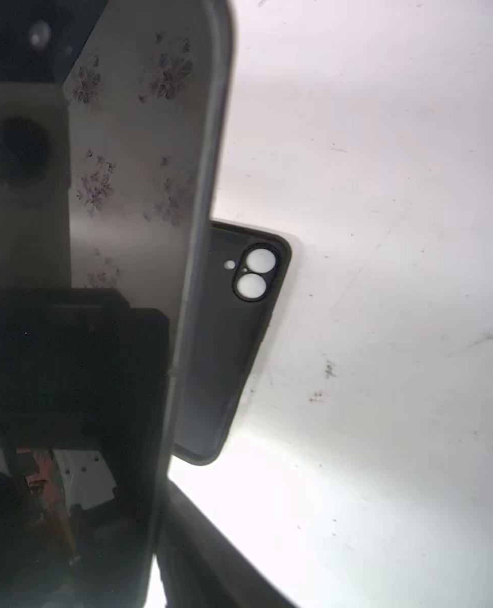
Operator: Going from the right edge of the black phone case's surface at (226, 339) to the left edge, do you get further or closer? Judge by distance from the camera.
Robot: closer
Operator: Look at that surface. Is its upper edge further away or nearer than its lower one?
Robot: further away
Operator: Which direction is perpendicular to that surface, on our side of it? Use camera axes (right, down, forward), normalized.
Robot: [0.19, -0.24, -0.95]
